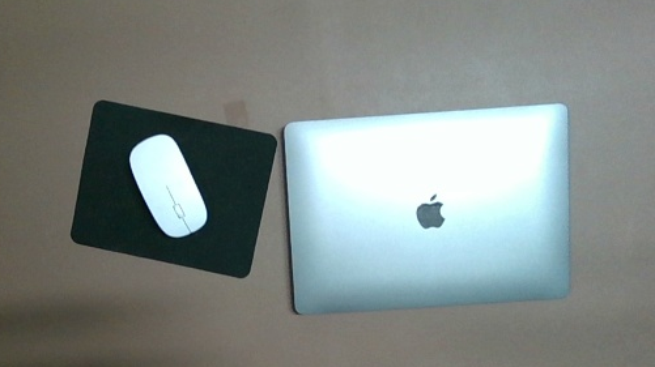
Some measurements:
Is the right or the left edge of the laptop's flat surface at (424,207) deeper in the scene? right
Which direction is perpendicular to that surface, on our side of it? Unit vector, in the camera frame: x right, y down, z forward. (0.14, -0.04, -0.99)
